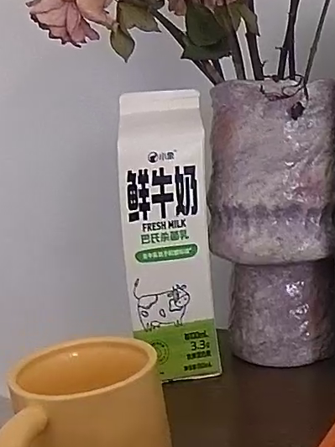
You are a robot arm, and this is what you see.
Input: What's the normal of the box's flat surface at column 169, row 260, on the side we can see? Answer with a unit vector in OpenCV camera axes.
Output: (0.06, 0.11, -0.99)
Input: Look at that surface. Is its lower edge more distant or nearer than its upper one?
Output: more distant
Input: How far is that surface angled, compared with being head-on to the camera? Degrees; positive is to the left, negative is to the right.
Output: -4
